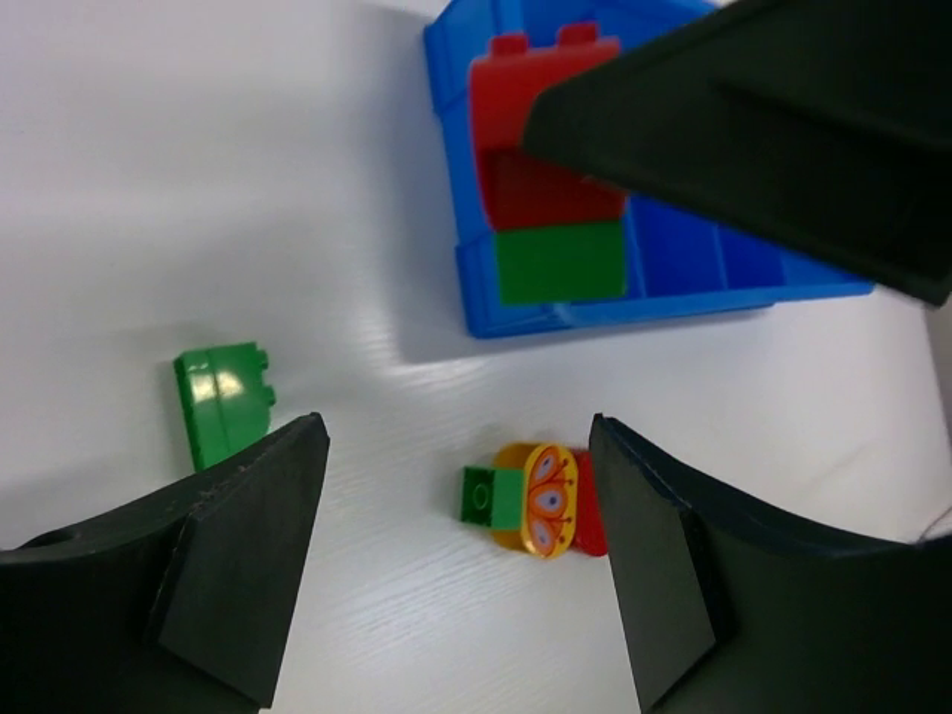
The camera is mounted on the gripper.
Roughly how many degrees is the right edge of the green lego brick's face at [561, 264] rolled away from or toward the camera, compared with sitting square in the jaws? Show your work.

Normal (right, down, forward): (-0.14, 0.27, -0.95)
Line between the fingertips: (1.00, -0.01, -0.01)
Result: Toward by 8 degrees

